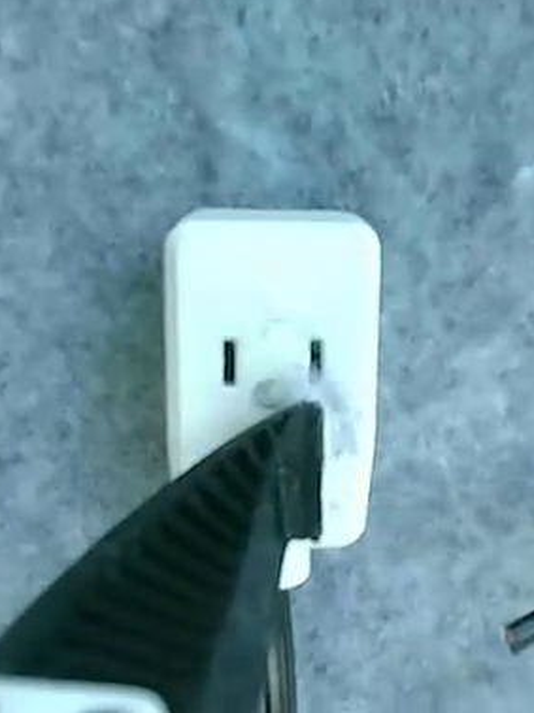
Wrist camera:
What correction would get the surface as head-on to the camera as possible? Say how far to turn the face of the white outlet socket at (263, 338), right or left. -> Turn it right by 2°.
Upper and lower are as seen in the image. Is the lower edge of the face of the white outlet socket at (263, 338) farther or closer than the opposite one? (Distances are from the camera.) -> Farther.
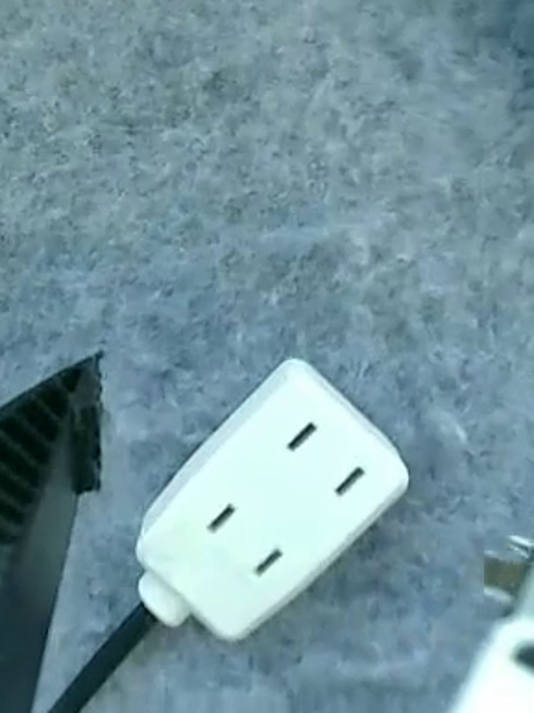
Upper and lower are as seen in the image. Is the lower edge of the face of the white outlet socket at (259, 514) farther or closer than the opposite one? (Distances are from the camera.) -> Farther.
